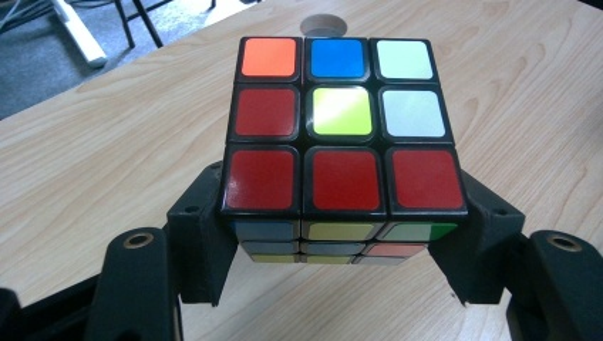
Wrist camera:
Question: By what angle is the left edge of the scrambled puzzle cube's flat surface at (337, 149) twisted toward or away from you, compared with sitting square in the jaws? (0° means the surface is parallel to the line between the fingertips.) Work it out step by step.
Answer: Normal (right, down, forward): x=0.01, y=-0.39, z=-0.92
Line between the fingertips: x=1.00, y=0.00, z=0.00
Result: 0 degrees

